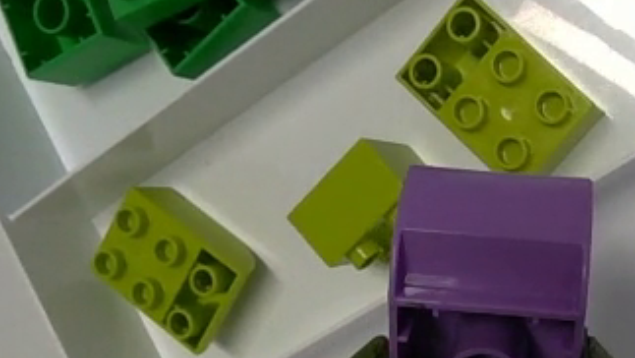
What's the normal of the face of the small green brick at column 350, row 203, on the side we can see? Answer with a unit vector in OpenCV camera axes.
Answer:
x=-0.49, y=-0.02, z=-0.87
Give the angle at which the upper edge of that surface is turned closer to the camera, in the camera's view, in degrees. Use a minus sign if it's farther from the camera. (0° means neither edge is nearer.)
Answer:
0
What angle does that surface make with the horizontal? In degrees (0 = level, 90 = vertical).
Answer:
1 degree
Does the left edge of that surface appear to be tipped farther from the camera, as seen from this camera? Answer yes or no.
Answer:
Yes
